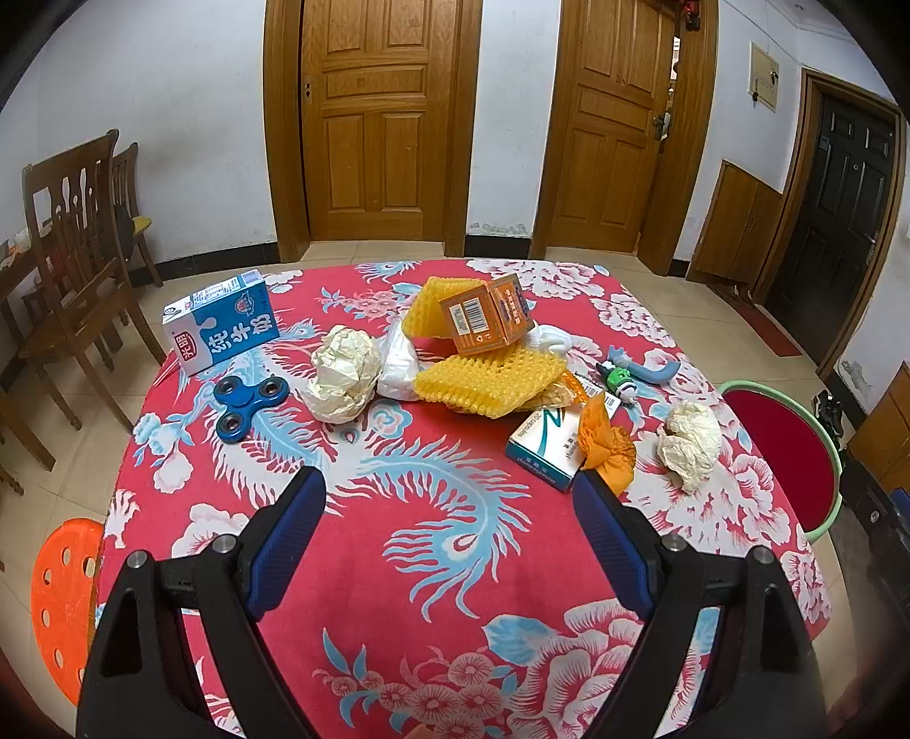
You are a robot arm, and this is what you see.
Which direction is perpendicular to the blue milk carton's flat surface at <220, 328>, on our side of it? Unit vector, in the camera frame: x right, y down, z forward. (0.63, 0.54, -0.56)
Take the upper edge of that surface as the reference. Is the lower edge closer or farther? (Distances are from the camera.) Farther.
